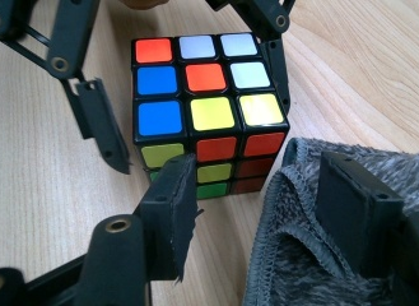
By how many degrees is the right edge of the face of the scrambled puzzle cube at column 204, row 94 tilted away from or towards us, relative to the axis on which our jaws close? away from us by 4 degrees
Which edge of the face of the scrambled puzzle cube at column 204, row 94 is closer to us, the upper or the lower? the lower edge
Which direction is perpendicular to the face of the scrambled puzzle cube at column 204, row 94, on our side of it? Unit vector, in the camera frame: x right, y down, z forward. x=0.00, y=-0.50, z=-0.87
